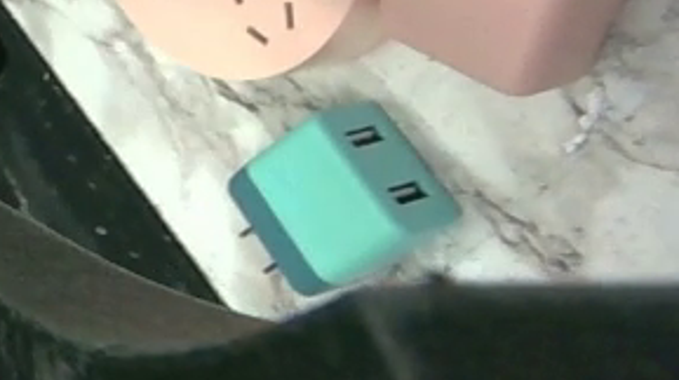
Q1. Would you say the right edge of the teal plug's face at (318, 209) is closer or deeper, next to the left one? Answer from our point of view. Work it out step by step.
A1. Normal (right, down, forward): (-0.59, 0.23, -0.77)
Result: Closer.

